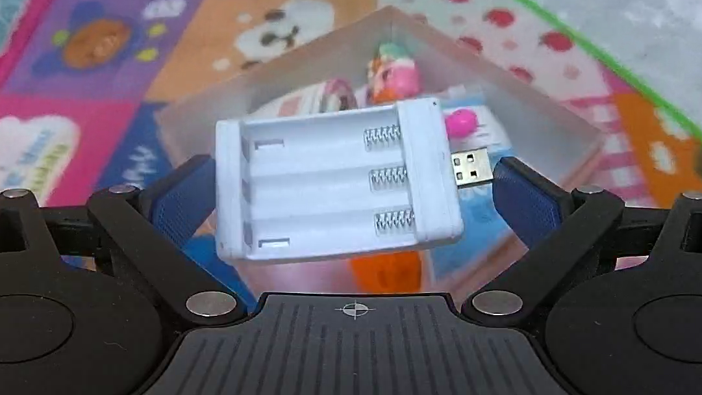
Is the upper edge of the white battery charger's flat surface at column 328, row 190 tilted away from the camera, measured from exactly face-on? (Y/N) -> Y
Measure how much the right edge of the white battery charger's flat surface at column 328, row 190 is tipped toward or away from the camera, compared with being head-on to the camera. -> 8° toward.
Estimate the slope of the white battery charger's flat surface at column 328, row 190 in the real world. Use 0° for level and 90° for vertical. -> 26°.
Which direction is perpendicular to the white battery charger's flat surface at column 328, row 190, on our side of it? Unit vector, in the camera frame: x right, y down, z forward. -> x=-0.09, y=-0.20, z=-0.98
